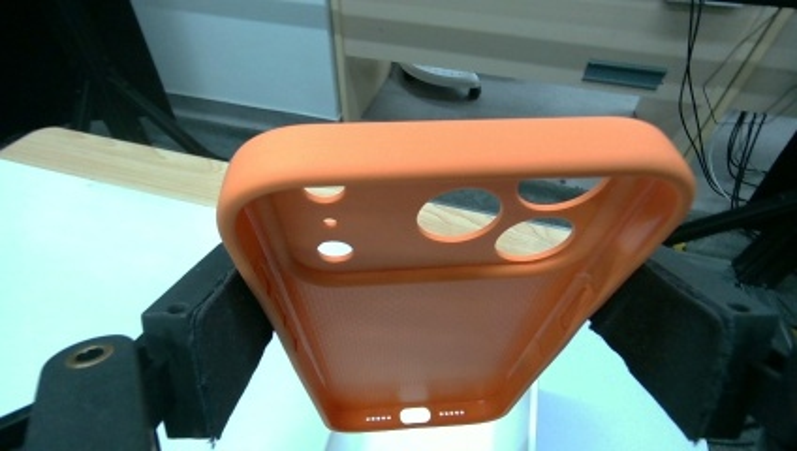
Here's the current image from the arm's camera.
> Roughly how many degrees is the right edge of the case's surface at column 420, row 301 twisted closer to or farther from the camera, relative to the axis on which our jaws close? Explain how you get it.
Normal (right, down, forward): [0.04, 0.74, -0.67]
Line between the fingertips: [1.00, 0.01, 0.01]
Result: Farther from the camera by 2°
